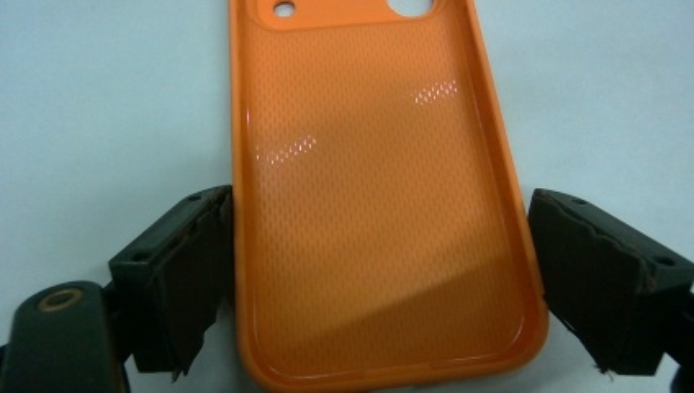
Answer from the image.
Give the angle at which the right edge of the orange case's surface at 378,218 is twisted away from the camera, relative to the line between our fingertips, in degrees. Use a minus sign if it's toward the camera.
0
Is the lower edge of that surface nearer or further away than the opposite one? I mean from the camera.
nearer
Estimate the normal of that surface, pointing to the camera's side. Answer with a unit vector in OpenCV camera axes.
(0.00, -0.26, -0.97)
